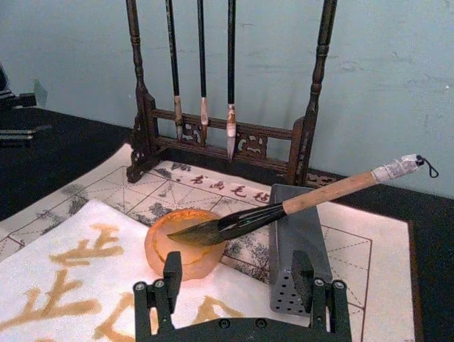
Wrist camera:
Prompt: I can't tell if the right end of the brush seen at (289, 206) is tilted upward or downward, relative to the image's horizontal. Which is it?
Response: Up

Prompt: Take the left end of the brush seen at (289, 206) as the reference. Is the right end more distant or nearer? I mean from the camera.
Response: Nearer

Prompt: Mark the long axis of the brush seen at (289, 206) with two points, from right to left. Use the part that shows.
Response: (425, 159) and (170, 246)

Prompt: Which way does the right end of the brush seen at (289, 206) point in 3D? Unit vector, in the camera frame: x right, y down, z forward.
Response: (0.86, -0.37, -0.35)

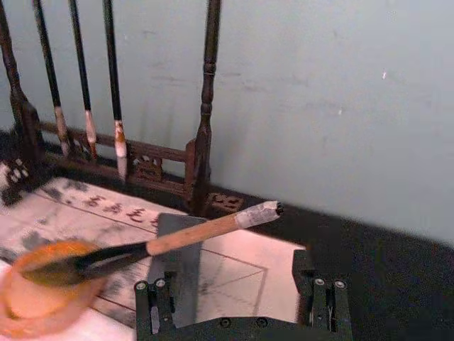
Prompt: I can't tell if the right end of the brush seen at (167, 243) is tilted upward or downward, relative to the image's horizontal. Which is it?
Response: Up

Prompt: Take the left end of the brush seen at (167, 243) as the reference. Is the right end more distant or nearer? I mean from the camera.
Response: Nearer

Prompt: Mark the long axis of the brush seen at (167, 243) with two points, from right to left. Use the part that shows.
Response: (282, 207) and (23, 287)

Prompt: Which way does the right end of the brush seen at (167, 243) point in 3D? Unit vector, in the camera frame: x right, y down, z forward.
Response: (0.91, -0.33, -0.24)

